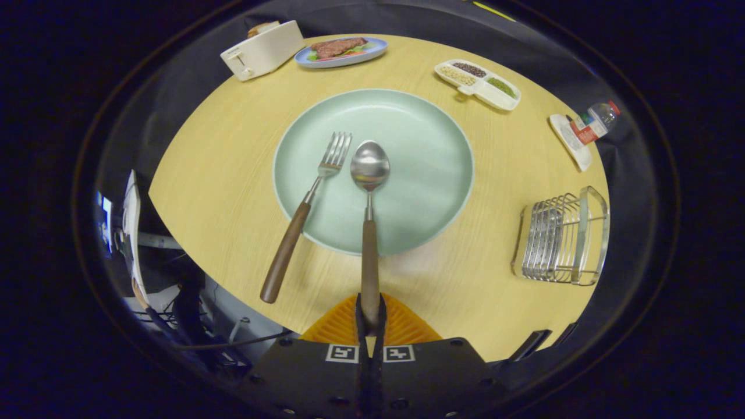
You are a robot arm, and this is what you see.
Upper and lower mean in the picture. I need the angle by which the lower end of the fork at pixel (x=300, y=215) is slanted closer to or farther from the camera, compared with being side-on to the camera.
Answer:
33° closer to the camera
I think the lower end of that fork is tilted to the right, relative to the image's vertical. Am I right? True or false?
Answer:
False
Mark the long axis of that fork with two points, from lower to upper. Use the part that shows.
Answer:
(x=266, y=302) and (x=350, y=132)
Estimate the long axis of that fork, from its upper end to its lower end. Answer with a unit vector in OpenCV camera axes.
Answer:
(-0.20, 0.82, -0.54)
